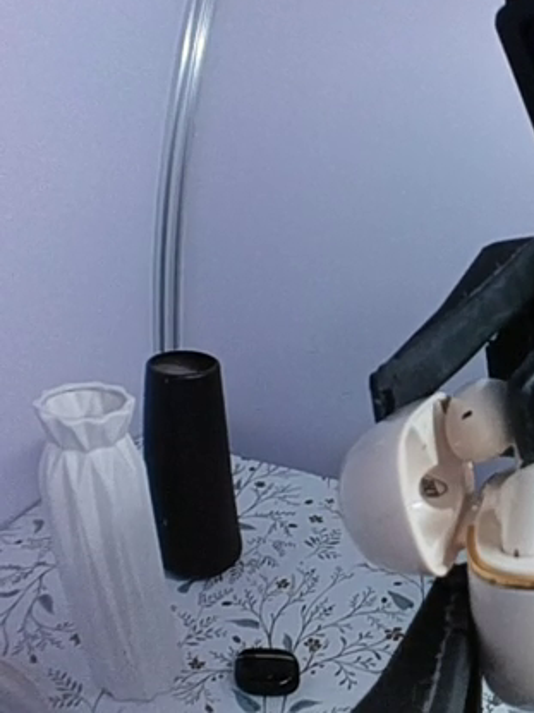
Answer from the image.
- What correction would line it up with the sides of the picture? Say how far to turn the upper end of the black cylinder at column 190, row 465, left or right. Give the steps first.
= Ends: upper column 180, row 351; lower column 208, row 578
Result: Turn it right by 7 degrees.
